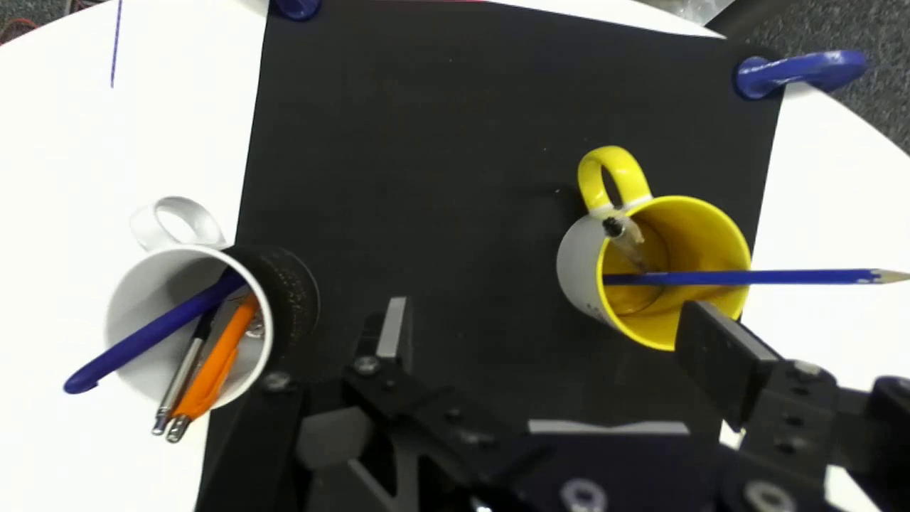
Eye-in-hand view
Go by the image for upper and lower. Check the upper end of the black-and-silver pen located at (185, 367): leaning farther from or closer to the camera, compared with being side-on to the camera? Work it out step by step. Ends: upper (213, 306); lower (155, 435)
Axis, lower to upper (right, down, forward): [-0.07, -0.62, 0.78]
Result: farther
